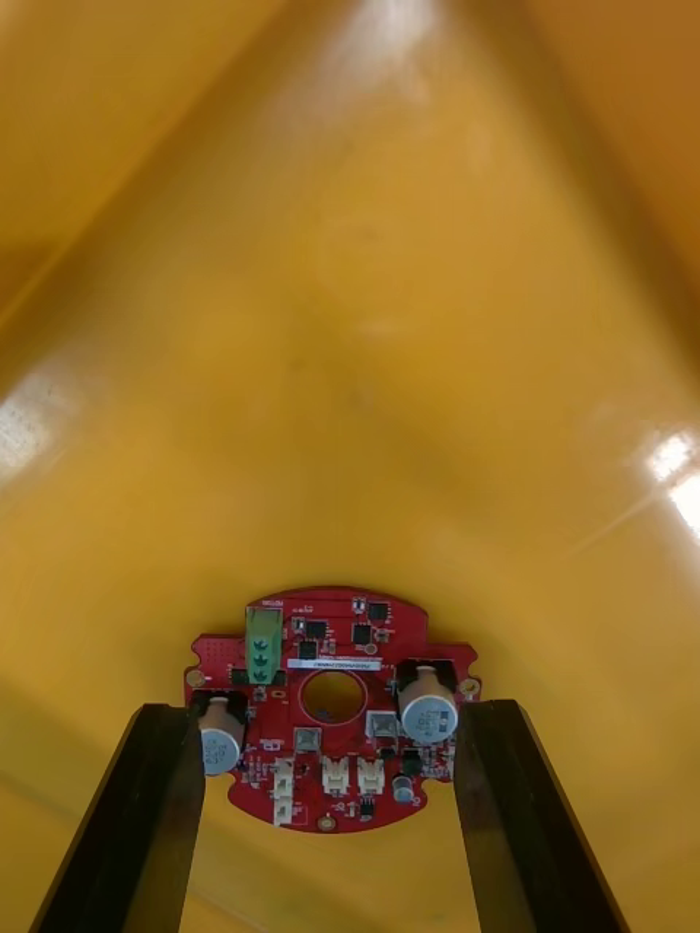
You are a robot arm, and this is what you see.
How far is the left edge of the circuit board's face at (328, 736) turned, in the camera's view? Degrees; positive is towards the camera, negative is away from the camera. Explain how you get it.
Normal (right, down, forward): x=0.03, y=0.27, z=-0.96
Result: 0
